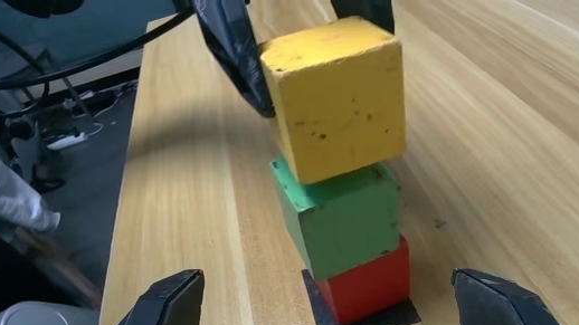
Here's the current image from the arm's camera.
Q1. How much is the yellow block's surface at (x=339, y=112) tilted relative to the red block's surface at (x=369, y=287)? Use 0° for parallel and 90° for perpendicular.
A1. 7 degrees

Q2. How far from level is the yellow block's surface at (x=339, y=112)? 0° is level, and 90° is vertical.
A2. 84 degrees

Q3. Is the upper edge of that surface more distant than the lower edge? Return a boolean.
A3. false

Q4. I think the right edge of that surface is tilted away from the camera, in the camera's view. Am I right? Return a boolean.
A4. true

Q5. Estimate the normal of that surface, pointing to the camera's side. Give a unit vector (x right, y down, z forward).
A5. [0.22, 0.40, -0.89]

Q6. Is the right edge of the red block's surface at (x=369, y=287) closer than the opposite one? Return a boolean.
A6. false

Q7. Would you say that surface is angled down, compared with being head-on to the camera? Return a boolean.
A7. true

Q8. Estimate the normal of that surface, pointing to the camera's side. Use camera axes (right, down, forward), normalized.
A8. [0.33, 0.42, -0.85]

